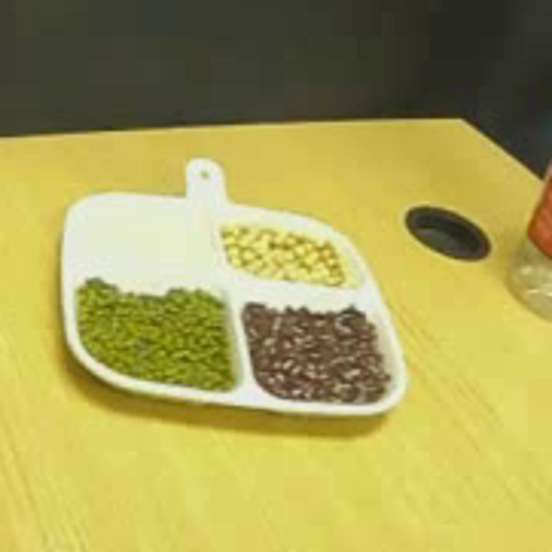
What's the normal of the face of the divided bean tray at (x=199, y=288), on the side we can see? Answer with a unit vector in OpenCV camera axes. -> x=0.24, y=-0.79, z=-0.57
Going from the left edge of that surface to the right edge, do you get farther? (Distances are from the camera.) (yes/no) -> Yes
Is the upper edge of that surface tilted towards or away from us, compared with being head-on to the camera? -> Away
